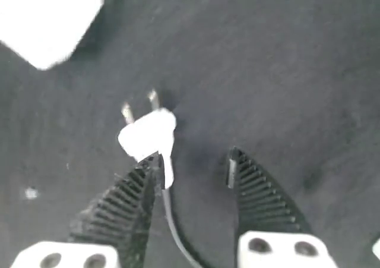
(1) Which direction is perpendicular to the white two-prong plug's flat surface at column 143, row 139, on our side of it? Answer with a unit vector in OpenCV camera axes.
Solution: [-0.03, 0.46, -0.89]
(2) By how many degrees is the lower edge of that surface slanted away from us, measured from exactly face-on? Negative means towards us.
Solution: 29
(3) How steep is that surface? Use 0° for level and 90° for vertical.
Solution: 4°
